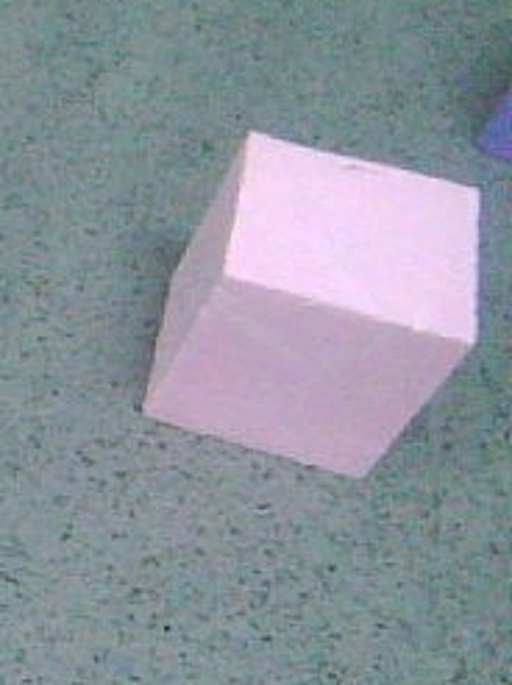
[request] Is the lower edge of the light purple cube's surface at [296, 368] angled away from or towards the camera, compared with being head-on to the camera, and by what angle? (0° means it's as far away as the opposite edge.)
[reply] 45° away
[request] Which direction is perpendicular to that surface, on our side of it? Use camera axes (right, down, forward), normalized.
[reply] [-0.10, 0.69, -0.71]
